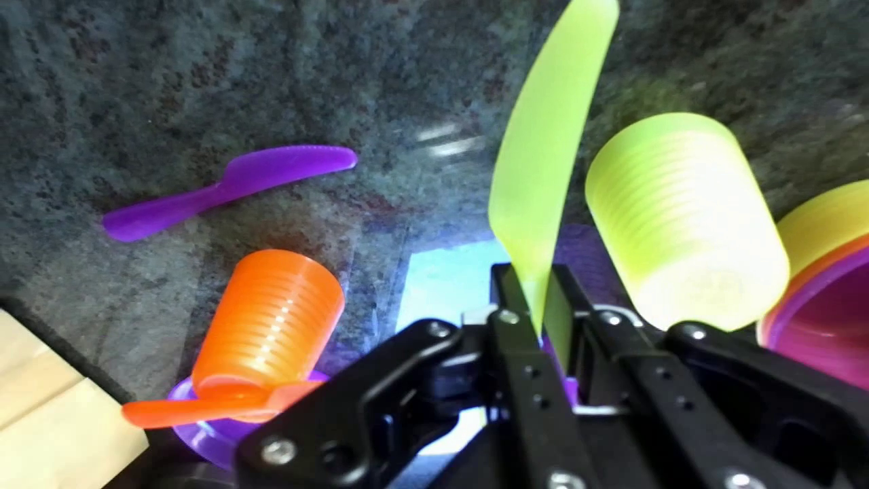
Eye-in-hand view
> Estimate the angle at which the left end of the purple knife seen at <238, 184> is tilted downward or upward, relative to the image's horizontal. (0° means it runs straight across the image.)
Down by 21°.
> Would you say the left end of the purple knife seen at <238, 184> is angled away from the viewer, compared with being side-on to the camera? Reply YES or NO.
YES
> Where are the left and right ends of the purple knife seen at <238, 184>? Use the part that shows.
<107, 235> and <351, 141>
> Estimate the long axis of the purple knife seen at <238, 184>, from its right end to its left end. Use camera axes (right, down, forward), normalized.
[-0.91, 0.26, 0.33]
